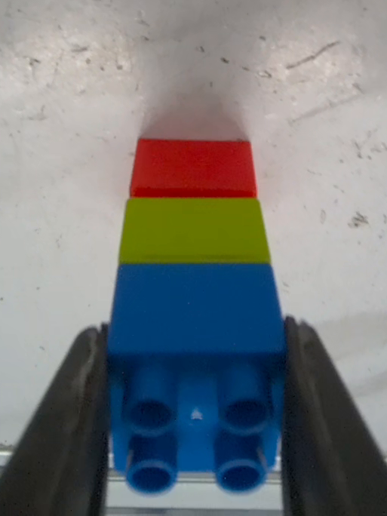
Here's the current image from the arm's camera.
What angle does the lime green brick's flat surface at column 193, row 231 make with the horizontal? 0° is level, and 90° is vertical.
88 degrees
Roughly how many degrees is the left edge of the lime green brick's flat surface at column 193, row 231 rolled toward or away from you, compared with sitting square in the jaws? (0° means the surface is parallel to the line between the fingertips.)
0 degrees
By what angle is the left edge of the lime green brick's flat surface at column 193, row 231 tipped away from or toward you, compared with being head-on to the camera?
0 degrees
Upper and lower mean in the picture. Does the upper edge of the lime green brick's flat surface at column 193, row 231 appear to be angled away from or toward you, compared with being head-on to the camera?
Away
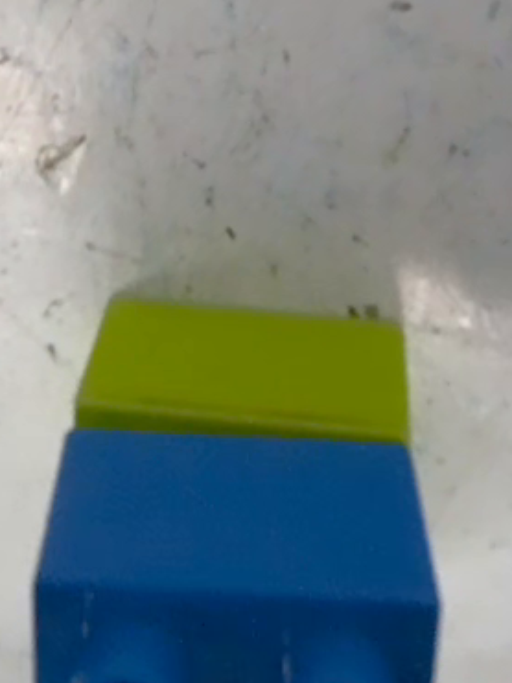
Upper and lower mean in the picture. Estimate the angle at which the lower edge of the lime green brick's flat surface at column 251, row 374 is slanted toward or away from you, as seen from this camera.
Toward by 57 degrees
